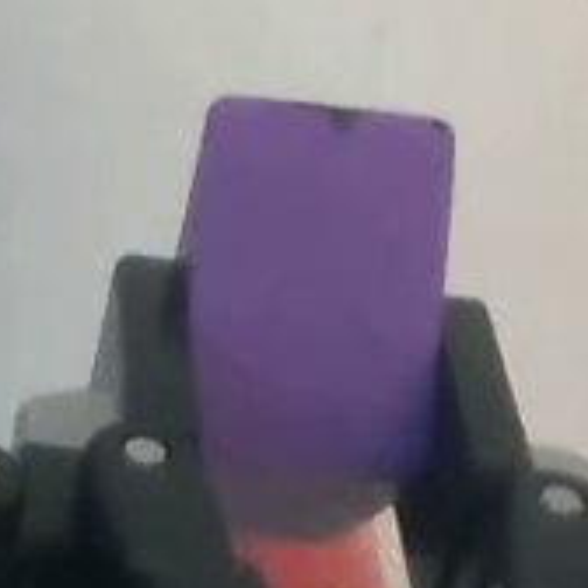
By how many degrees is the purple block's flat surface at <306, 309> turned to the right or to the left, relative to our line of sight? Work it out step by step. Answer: Normal (right, down, forward): x=0.12, y=-0.29, z=-0.95
Result: 7 deg right
